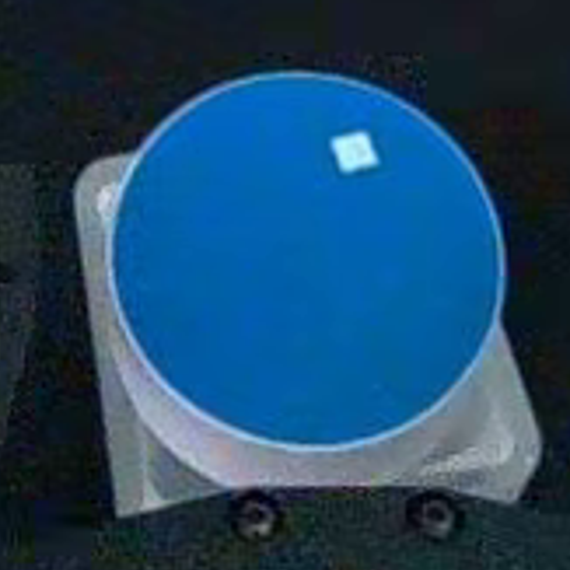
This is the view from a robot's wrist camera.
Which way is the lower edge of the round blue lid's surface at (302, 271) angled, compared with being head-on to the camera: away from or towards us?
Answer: towards
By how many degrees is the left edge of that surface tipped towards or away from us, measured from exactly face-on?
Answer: towards by 1°
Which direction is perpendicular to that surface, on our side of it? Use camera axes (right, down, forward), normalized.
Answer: (0.01, -0.42, -0.91)
